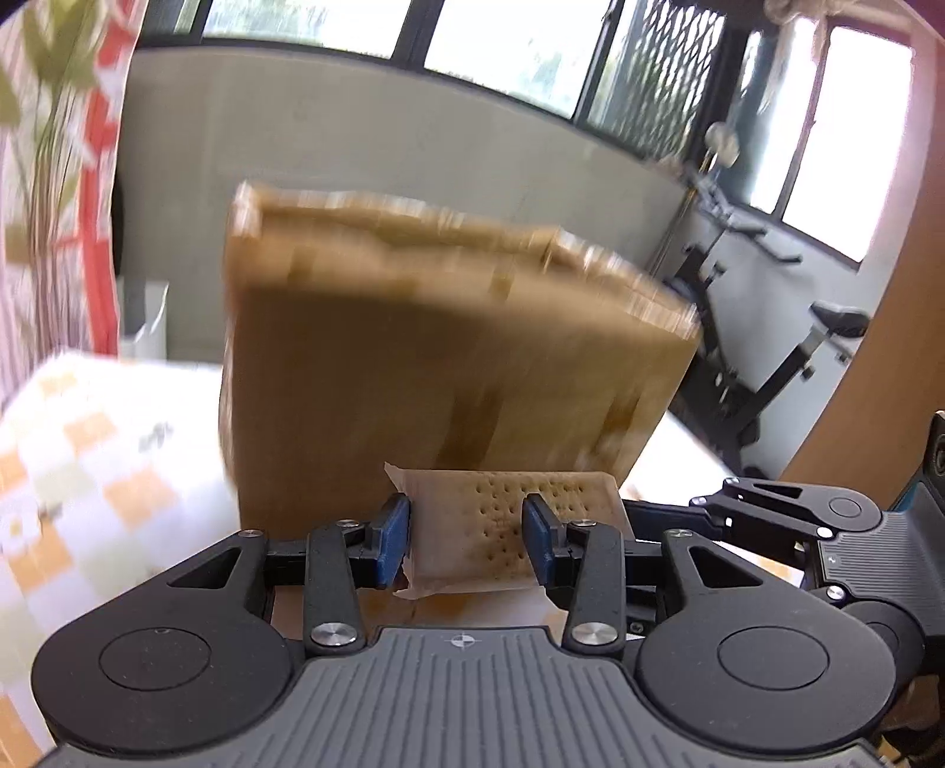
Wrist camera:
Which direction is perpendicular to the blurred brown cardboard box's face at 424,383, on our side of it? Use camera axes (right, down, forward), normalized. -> (0.37, 0.52, -0.77)
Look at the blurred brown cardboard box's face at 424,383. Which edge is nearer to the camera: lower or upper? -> the upper edge
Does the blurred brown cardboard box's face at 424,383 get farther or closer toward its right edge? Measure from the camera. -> farther
